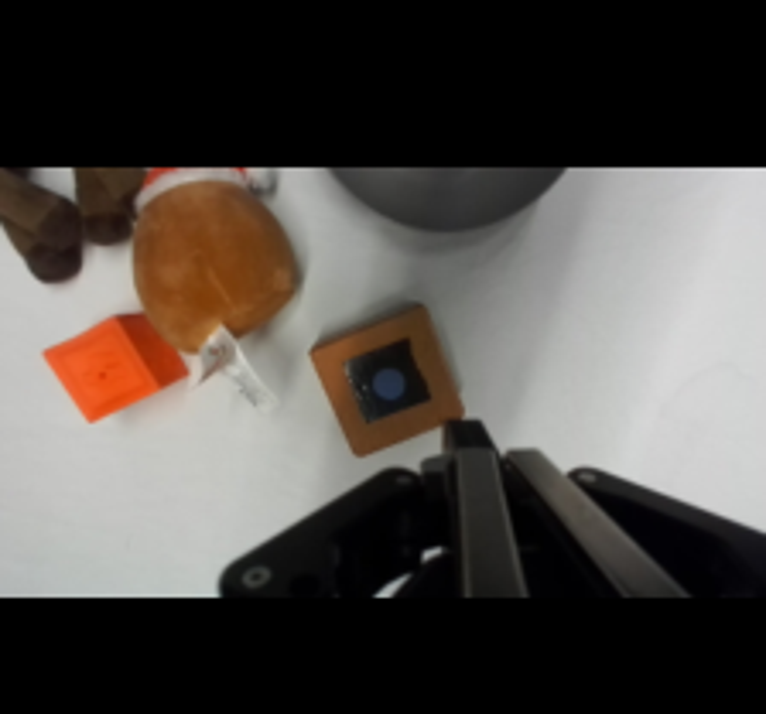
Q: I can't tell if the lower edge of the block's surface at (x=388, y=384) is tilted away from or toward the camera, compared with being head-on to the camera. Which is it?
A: Away from the camera
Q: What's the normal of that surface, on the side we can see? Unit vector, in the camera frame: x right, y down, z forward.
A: [0.03, 0.14, -0.99]
